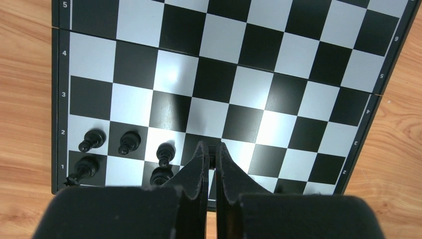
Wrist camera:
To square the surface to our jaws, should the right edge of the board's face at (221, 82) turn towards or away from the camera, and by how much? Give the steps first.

Normal (right, down, forward): (0.08, 0.27, -0.96)
Line between the fingertips: (1.00, 0.01, -0.01)
Result: Turn it 5 degrees towards the camera

